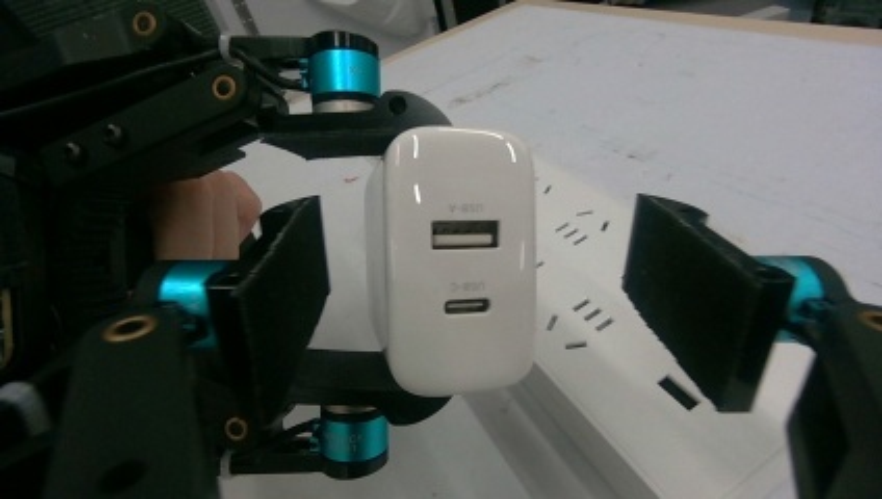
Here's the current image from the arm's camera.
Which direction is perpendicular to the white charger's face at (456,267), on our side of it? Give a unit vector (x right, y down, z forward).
x=0.11, y=0.07, z=-0.99

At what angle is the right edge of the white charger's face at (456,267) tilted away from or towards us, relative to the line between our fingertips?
Away by 6 degrees.

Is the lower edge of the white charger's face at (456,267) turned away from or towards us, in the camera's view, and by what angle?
Away by 6 degrees.

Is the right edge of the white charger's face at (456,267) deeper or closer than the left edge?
Deeper.

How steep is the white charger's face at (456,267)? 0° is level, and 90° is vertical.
56 degrees.

